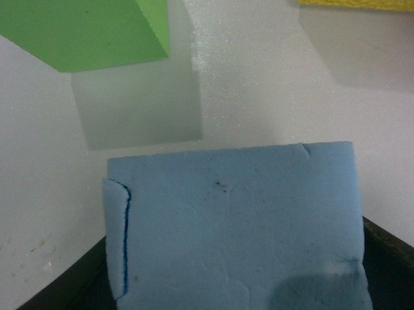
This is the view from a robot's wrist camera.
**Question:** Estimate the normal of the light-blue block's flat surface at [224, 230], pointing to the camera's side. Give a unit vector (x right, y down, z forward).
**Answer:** [-0.07, -0.12, -0.99]

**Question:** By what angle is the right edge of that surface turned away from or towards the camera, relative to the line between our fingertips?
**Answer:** 4° towards

